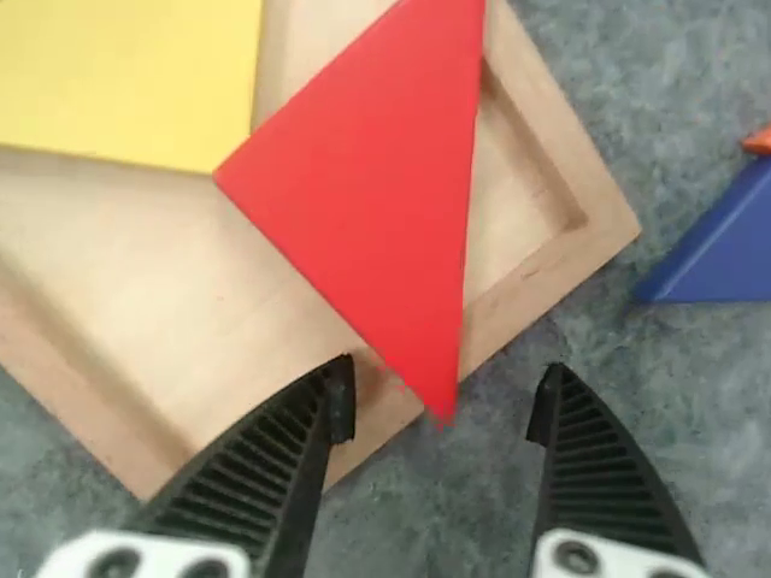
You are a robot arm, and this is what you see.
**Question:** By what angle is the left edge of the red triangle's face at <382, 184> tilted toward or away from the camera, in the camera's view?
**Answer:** 8 deg toward.

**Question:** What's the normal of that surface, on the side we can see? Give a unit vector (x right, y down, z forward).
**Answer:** (0.14, 0.15, -0.98)

